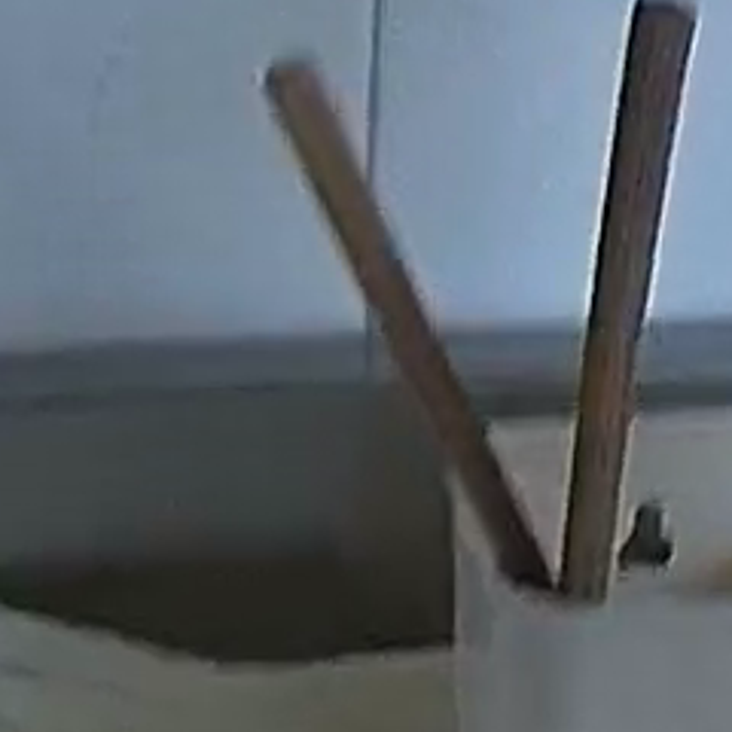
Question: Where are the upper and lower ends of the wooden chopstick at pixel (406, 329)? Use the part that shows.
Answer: (281, 61) and (538, 594)

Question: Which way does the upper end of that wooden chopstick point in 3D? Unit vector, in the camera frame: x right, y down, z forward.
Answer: [-0.39, -0.73, -0.56]

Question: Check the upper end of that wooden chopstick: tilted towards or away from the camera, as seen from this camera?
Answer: towards

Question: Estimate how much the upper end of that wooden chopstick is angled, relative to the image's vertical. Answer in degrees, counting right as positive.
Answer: -26

